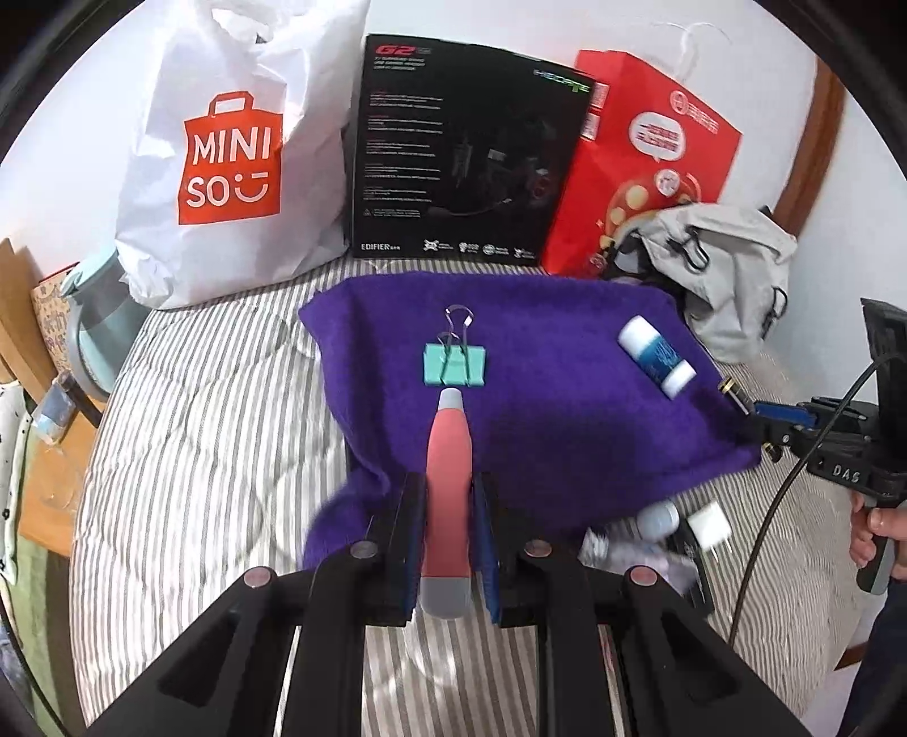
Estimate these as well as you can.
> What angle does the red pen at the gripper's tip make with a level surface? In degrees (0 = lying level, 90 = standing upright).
4 degrees
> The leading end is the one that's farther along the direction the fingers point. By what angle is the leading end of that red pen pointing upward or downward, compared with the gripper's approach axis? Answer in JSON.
{"direction": "up", "degrees": 42}
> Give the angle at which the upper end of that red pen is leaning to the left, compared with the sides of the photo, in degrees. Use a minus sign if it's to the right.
-1
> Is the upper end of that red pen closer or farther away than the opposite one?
Farther away
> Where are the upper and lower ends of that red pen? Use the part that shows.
(449, 388) and (445, 619)
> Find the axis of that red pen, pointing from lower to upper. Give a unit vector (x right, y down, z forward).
x=0.01, y=-0.80, z=0.60
